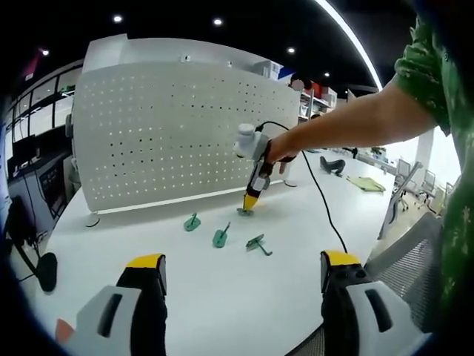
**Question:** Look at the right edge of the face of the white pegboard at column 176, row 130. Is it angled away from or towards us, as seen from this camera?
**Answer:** away from us

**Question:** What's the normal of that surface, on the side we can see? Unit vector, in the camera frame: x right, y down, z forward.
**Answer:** (0.50, 0.35, -0.79)

